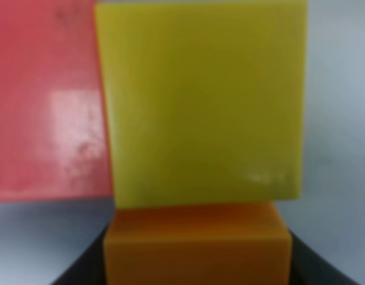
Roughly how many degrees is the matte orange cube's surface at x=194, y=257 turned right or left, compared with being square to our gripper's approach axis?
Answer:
0 degrees
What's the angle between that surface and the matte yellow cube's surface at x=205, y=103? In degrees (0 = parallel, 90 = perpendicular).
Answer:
3 degrees
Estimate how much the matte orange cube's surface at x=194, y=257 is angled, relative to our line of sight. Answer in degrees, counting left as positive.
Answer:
-4
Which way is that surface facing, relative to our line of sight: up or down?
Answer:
down
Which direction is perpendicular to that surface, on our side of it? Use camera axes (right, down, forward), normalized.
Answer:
[0.03, 0.26, -0.97]
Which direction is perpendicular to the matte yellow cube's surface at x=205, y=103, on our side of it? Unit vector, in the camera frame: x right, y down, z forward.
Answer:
[0.01, 0.20, -0.98]
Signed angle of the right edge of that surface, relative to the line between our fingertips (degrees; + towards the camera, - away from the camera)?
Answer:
1
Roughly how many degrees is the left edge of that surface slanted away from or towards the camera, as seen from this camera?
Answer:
towards by 5 degrees
